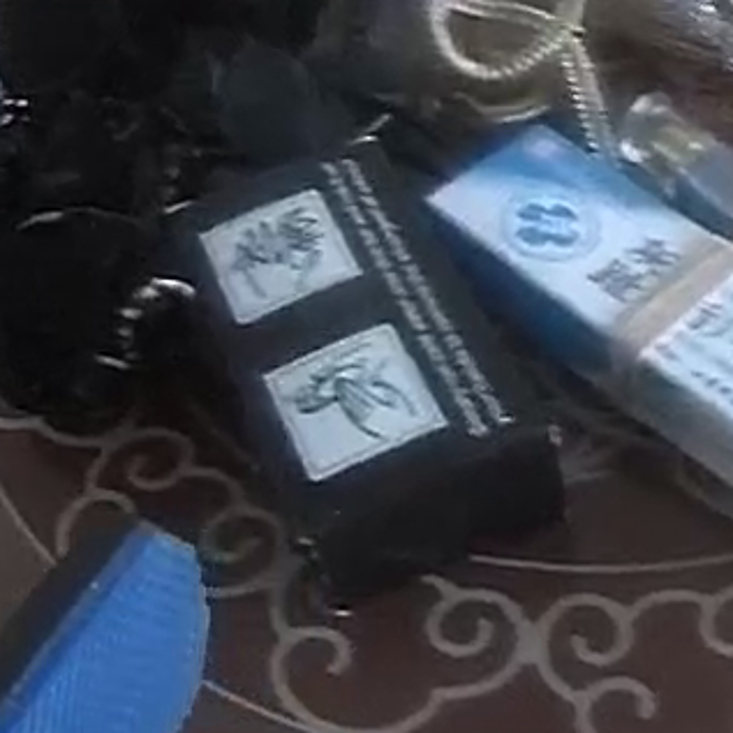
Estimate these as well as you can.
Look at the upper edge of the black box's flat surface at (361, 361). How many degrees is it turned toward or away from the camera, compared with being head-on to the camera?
away from the camera by 38 deg
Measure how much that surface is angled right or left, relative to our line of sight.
left by 11 deg
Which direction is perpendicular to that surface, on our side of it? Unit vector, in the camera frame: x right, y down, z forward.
(-0.15, -0.60, -0.79)
